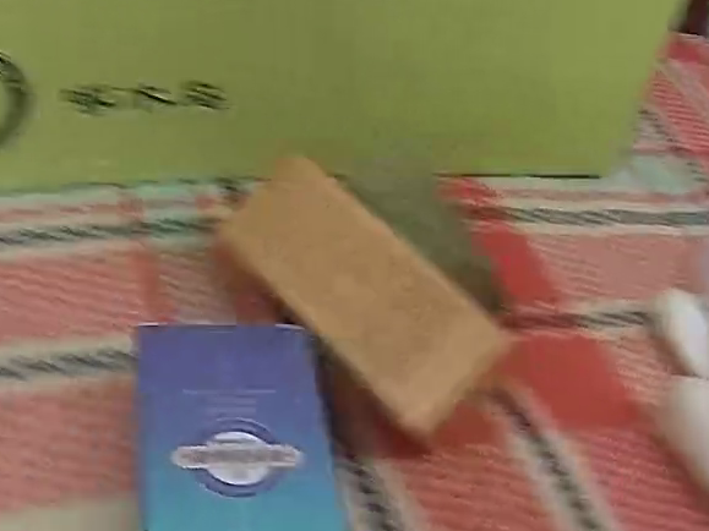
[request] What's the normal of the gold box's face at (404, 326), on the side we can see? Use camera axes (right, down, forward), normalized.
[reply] [-0.30, -0.33, -0.89]
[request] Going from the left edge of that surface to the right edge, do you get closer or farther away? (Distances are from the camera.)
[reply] closer
